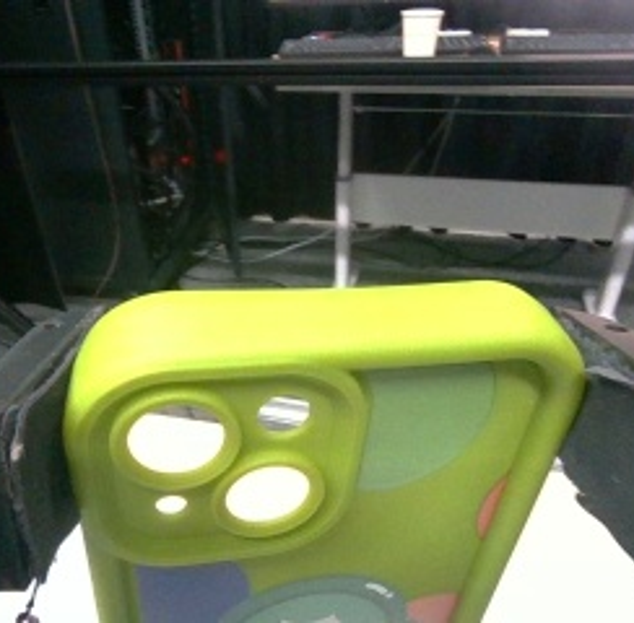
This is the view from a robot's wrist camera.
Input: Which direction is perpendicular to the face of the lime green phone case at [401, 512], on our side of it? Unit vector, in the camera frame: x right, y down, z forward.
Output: [0.23, 0.47, -0.85]
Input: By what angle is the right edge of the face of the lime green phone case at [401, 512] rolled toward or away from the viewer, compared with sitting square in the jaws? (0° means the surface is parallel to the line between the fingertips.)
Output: 8 deg away
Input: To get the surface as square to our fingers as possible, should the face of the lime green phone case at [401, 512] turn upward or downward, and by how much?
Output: Turn it 11 deg up
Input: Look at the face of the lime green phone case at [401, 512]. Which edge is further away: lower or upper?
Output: Lower
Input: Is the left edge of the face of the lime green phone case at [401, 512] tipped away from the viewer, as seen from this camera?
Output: No
